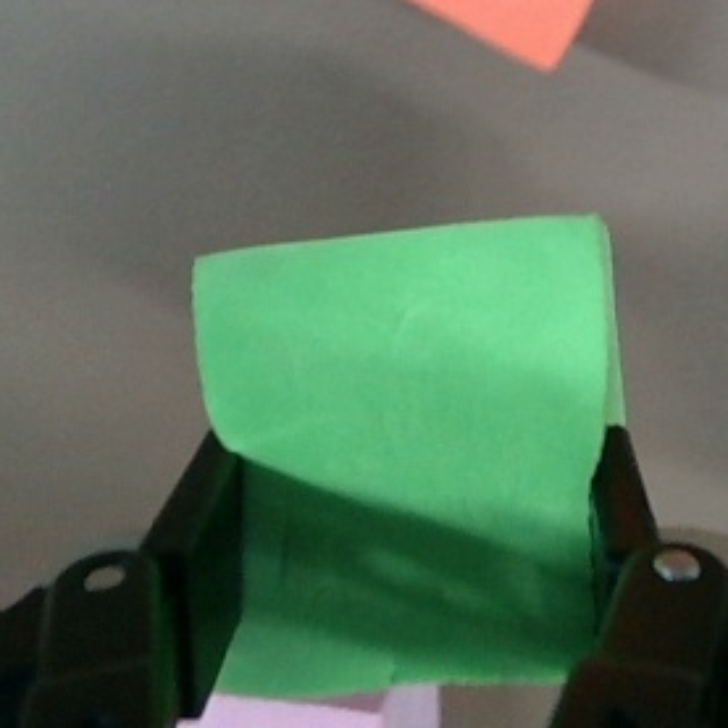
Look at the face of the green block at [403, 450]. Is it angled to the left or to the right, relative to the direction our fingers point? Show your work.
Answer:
Normal (right, down, forward): [-0.26, 0.14, -0.95]
Fingers: [0.10, -0.36, 0.93]
Result: Left.
